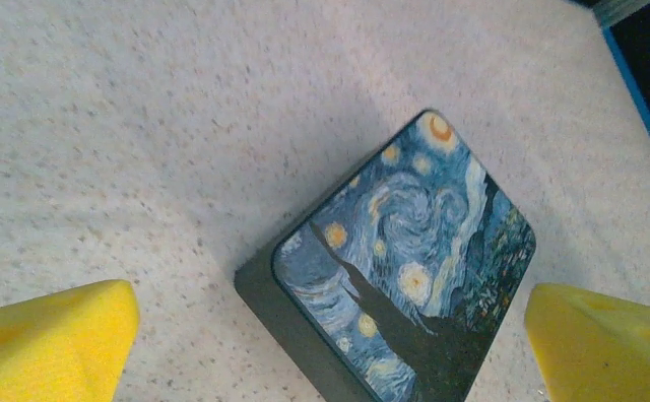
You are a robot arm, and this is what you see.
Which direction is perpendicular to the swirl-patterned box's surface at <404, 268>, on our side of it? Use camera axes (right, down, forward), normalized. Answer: (0.46, -0.28, -0.84)
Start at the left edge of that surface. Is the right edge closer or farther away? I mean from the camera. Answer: Farther away
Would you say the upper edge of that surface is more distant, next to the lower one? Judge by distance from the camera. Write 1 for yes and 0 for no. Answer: 1
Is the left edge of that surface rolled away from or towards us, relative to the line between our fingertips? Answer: Towards
